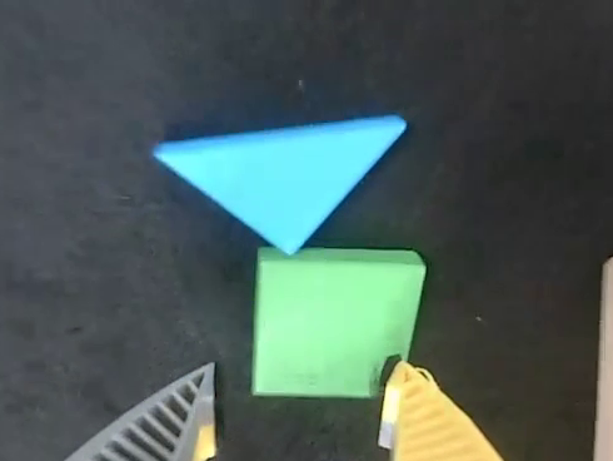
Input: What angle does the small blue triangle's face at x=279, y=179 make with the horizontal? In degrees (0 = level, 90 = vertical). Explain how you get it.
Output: Normal (right, down, forward): x=0.06, y=0.42, z=-0.91
Up: x=0.10, y=0.38, z=-0.92
Result: 3°
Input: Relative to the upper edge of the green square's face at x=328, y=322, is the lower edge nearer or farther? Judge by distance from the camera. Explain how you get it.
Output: Normal (right, down, forward): x=0.08, y=0.41, z=-0.91
Result: farther
